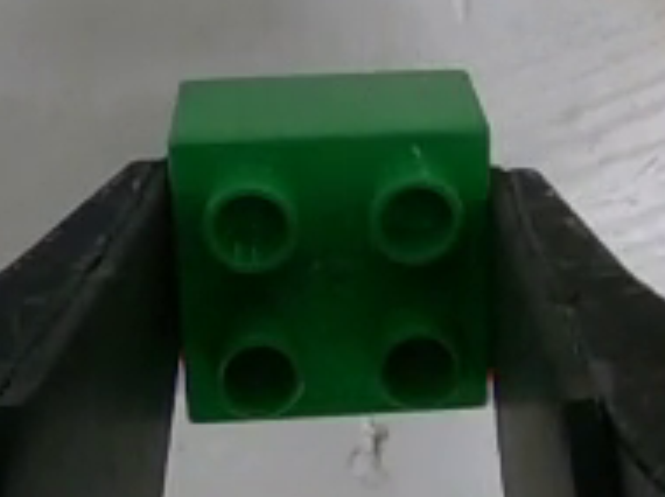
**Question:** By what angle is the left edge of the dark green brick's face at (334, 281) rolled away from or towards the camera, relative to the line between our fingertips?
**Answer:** towards by 5 degrees

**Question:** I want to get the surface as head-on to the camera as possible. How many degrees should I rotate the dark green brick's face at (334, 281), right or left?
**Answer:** turn it left by 3 degrees

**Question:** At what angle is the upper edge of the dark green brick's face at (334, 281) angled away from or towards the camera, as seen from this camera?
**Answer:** towards by 22 degrees

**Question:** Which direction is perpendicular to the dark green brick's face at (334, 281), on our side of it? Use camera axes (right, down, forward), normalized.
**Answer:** x=0.05, y=0.35, z=-0.94

